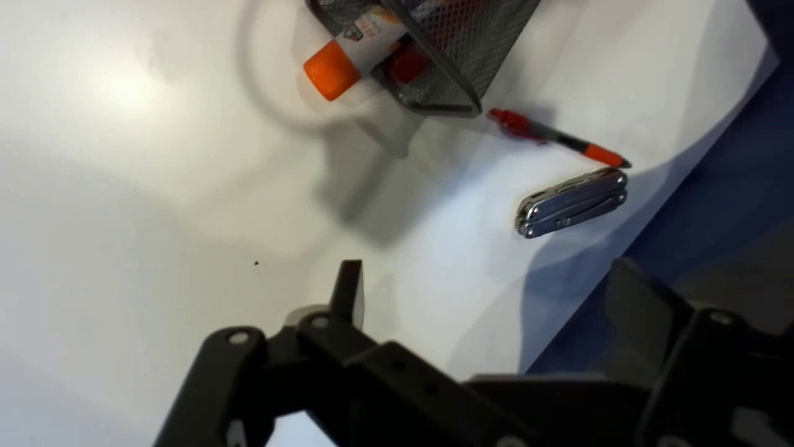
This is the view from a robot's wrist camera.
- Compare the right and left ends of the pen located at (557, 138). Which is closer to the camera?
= Left.
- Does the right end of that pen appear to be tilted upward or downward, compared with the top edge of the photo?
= Down.
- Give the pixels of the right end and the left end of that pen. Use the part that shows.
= (631, 165) and (488, 113)
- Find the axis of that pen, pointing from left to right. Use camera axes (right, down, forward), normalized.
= x=0.89, y=0.19, z=0.40
